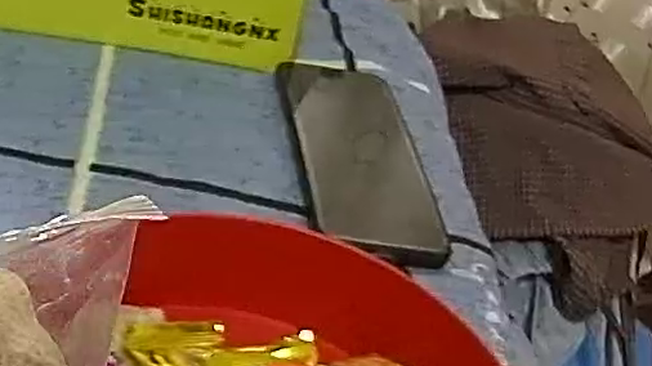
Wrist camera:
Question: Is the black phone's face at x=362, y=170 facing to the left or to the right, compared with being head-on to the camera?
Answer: right

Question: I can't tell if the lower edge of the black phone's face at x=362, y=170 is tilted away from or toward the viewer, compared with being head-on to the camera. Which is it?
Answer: toward

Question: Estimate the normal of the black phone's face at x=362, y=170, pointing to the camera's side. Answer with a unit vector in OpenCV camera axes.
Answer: x=0.27, y=-0.78, z=-0.57

